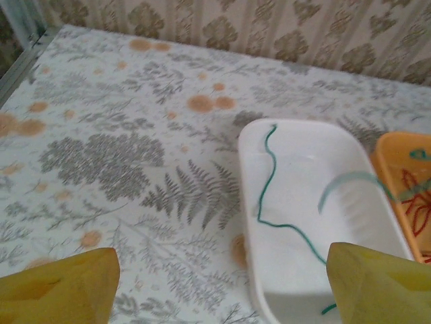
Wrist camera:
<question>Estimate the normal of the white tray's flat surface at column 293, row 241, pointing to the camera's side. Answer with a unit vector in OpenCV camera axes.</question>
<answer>x=0.13, y=-0.54, z=-0.83</answer>
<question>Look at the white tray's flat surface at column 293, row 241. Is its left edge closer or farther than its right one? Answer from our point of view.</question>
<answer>closer</answer>
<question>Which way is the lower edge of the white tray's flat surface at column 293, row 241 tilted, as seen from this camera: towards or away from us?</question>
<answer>towards us</answer>
